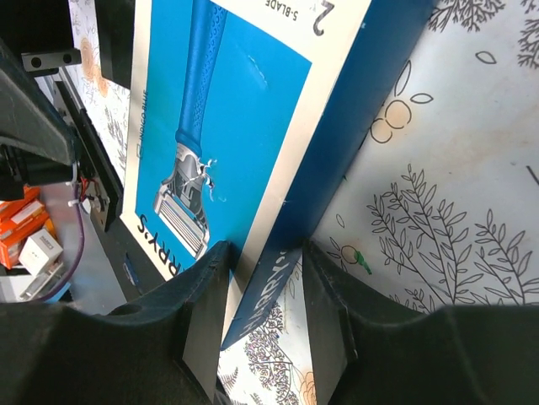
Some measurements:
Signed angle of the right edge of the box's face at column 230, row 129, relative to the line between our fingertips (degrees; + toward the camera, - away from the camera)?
43

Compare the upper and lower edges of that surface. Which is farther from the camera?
lower

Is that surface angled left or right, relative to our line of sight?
left

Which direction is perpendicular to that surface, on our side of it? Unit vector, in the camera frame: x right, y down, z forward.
[-0.69, 0.26, -0.68]

